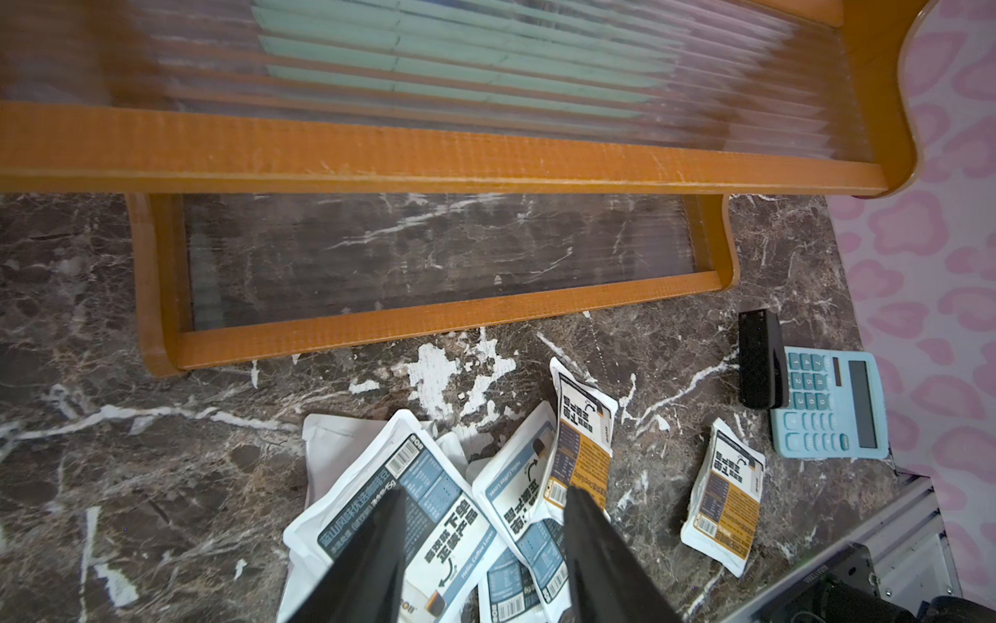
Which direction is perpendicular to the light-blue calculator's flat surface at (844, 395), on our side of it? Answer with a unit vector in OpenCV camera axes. (0.24, -0.16, -0.96)
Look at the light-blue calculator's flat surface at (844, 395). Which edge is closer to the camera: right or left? Left.
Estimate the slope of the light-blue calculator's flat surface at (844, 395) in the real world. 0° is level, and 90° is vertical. 10 degrees.
